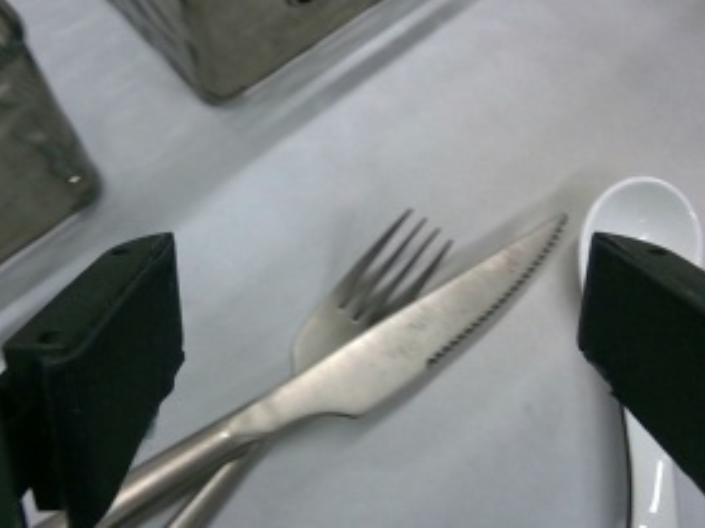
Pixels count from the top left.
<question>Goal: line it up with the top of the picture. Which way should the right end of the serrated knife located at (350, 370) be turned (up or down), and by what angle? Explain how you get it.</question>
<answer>Ends: right (580, 237); left (96, 516)
Result: Turn it down by 30°.</answer>
